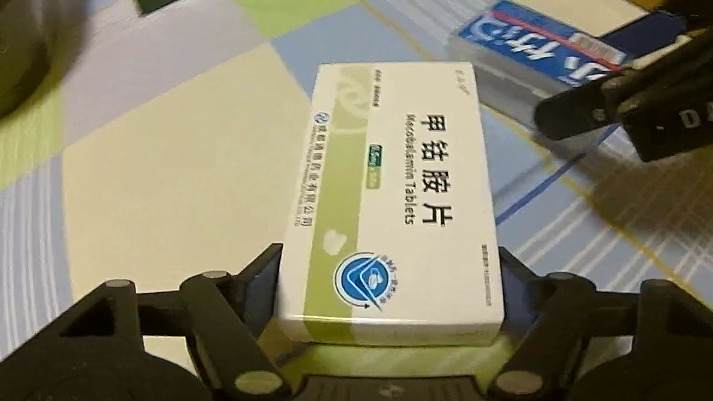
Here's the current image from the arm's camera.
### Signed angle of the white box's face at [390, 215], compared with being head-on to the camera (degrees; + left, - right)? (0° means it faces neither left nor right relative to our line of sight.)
2

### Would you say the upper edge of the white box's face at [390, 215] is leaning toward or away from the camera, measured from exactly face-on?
away

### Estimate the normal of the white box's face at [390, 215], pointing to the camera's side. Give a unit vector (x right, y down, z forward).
[-0.08, -0.56, -0.82]

